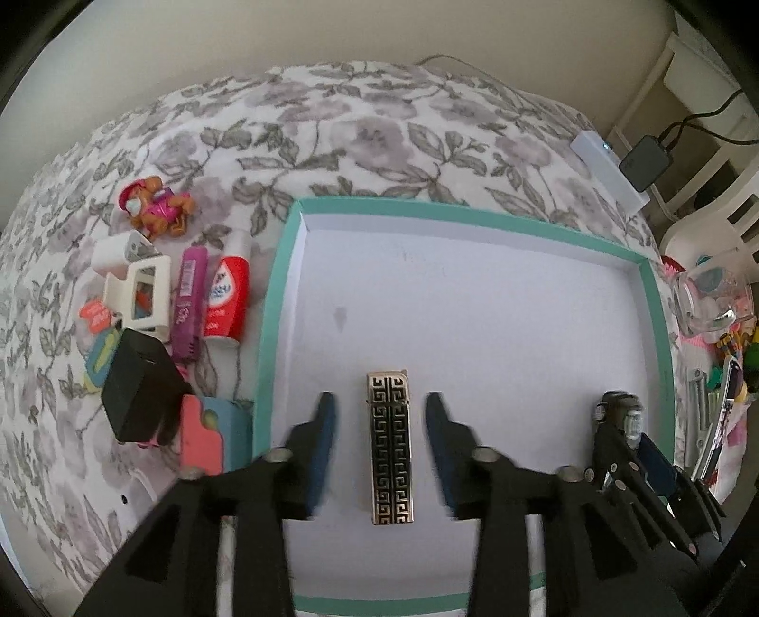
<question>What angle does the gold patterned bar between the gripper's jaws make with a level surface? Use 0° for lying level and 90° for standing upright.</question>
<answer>1 deg.</answer>
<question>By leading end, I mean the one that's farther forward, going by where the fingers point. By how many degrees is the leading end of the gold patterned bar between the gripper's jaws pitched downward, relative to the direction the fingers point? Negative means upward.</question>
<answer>-59</answer>
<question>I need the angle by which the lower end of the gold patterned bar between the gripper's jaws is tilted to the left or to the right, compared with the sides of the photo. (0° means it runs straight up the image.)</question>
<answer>Right by 2 deg.</answer>
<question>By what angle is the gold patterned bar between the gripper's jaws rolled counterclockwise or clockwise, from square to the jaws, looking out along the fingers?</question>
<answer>CCW by 2 deg.</answer>
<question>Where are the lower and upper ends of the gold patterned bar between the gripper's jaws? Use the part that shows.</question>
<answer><392, 524> and <387, 371></answer>
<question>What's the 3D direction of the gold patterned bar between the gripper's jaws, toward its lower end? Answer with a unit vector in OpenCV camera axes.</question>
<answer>[0.04, 0.94, -0.33]</answer>
